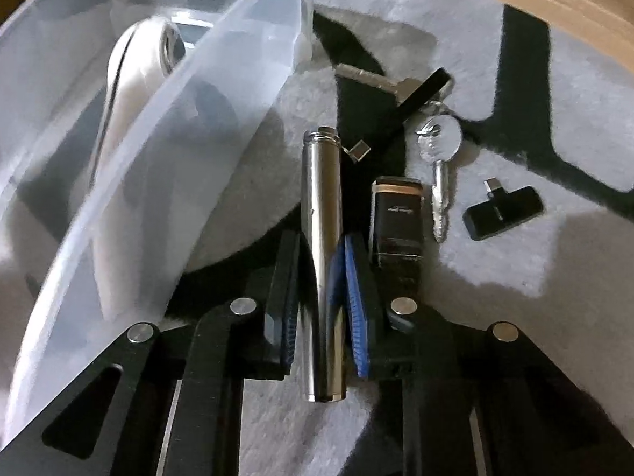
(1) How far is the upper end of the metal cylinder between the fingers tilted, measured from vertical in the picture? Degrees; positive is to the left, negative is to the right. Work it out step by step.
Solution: Ends: upper (321, 126); lower (321, 402)
Result: 0
